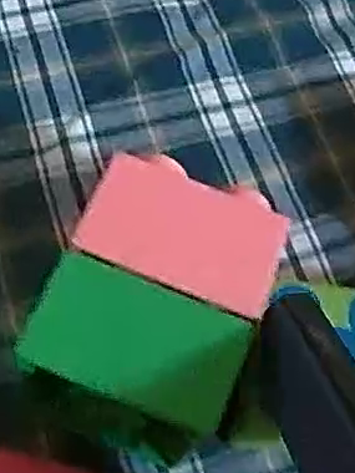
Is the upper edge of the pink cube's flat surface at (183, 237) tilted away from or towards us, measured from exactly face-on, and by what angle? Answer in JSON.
{"direction": "away", "degrees": 27}
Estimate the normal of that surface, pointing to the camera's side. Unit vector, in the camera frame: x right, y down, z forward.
(0.20, -0.45, -0.87)
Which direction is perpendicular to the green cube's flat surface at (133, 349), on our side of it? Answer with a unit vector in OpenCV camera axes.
(0.17, -0.43, -0.89)
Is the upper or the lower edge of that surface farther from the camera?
upper
